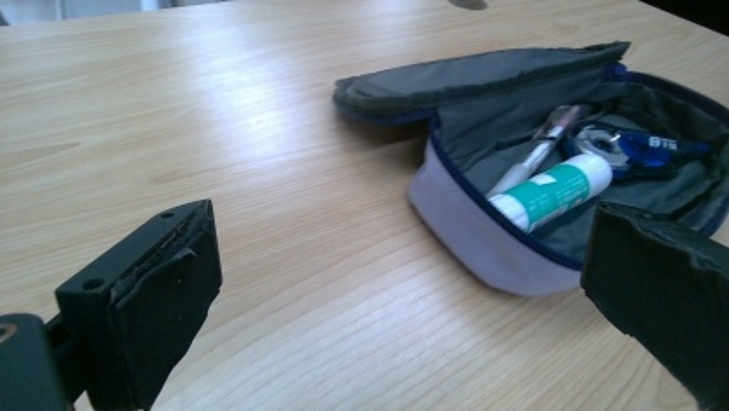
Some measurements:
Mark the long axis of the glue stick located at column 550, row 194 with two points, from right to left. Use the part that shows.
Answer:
column 607, row 164 and column 500, row 221
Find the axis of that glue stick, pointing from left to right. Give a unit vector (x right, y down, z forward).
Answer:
x=0.80, y=-0.31, z=0.51
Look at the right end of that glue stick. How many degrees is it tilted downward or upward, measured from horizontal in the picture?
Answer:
28° up
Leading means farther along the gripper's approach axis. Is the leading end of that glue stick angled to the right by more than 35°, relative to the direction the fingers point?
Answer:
yep
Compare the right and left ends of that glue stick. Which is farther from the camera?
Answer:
right
